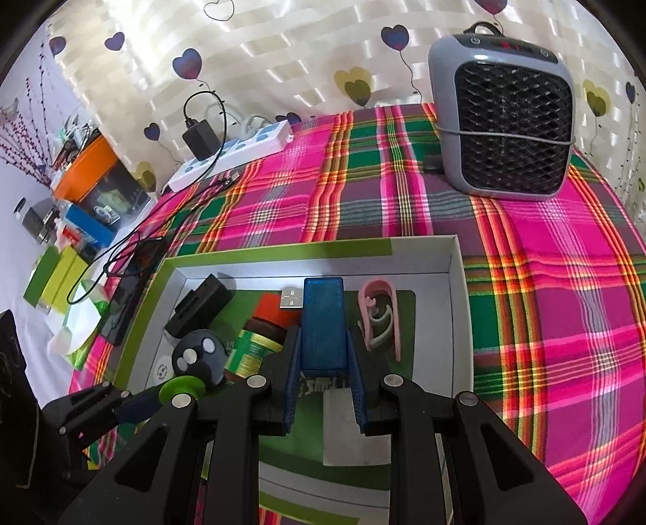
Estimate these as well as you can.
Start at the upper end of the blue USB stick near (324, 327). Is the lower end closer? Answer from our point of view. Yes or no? Yes
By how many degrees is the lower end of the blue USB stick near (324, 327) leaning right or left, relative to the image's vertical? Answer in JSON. {"direction": "left", "degrees": 1}
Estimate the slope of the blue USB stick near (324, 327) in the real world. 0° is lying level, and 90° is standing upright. 5 degrees
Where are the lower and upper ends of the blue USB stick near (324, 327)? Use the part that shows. (323, 376) and (325, 277)
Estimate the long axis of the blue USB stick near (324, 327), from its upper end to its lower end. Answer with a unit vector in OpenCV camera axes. (-0.02, 0.84, -0.54)
